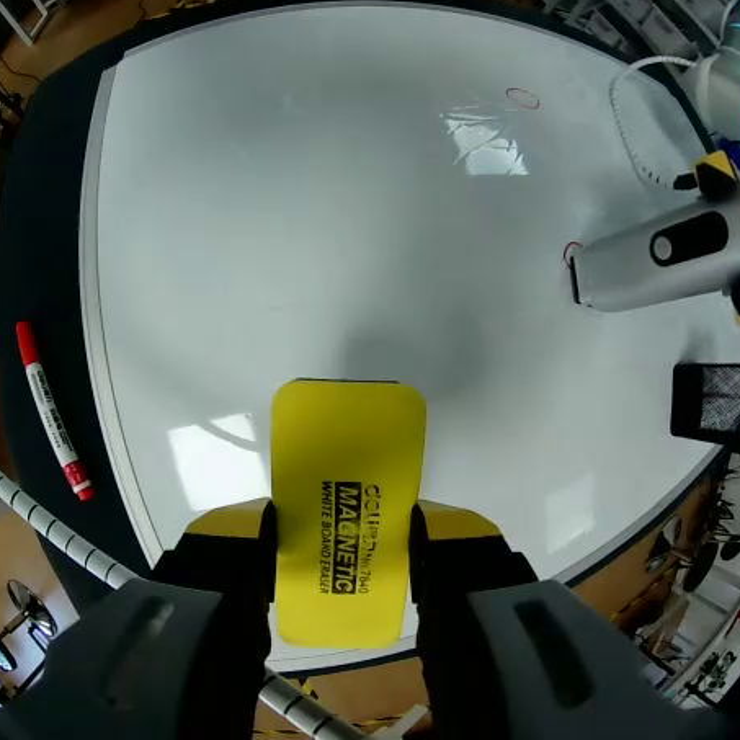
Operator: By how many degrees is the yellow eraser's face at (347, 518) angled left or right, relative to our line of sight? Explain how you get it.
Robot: Normal (right, down, forward): (0.08, -0.05, -1.00)
Result: right by 1°
